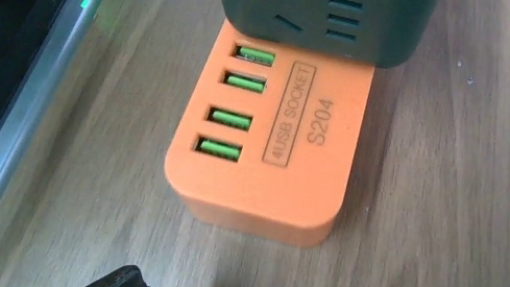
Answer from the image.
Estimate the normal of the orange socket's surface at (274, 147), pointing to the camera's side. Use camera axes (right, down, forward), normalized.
[-0.08, -0.36, -0.93]

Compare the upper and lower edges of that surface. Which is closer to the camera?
Lower

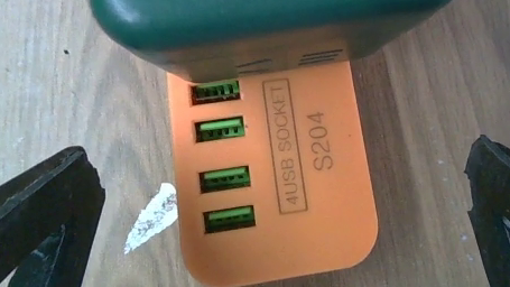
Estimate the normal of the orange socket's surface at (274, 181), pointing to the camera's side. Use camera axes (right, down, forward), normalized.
[-0.04, 0.05, -1.00]

